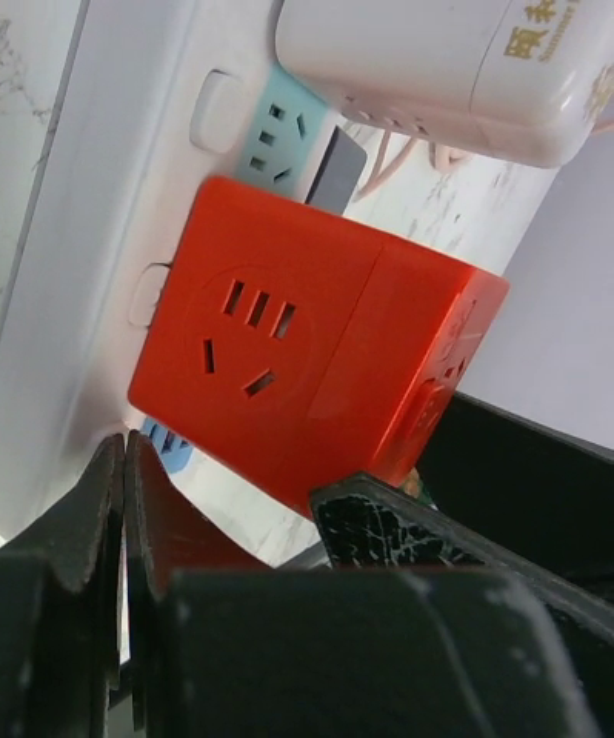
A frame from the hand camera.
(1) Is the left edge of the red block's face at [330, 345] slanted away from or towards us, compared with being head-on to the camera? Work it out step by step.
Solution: Normal (right, down, forward): [-0.36, 0.06, -0.93]
Result: Away.
